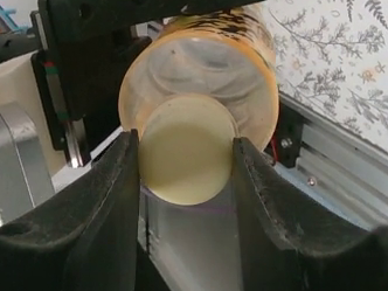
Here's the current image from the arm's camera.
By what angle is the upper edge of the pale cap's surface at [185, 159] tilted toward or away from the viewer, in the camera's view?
Toward by 21 degrees.
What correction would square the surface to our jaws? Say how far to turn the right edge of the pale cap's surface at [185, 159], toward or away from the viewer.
Turn it toward the viewer by 3 degrees.
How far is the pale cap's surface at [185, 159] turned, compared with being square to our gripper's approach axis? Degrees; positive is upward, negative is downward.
38
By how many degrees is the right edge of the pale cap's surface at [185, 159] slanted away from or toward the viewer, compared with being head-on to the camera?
Away by 1 degree.
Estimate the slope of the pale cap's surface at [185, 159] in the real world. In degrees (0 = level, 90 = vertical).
63 degrees.
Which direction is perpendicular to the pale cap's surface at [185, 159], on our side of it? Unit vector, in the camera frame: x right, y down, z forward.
[0.04, 0.33, -0.94]
